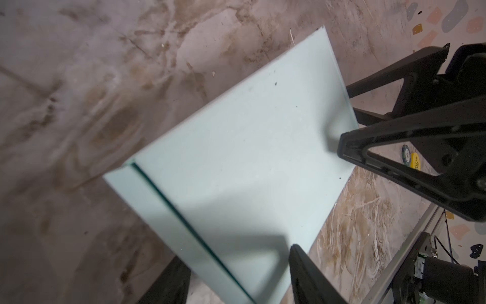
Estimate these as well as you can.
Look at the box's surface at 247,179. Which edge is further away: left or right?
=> Right
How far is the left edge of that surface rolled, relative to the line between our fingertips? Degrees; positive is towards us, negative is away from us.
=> 31
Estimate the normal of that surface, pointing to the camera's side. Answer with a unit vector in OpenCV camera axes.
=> (0.54, -0.06, -0.84)
